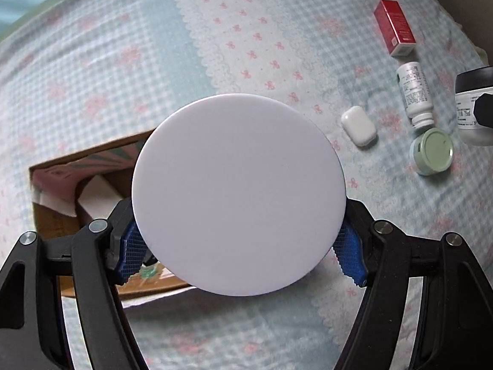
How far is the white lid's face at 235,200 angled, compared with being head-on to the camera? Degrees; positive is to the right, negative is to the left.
-3

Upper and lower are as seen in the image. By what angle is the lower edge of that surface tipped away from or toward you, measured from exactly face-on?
away by 13°

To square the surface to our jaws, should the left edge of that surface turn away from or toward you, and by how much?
turn it toward me by 3°

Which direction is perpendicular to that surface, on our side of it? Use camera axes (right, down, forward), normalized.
x=-0.01, y=0.17, z=-0.99

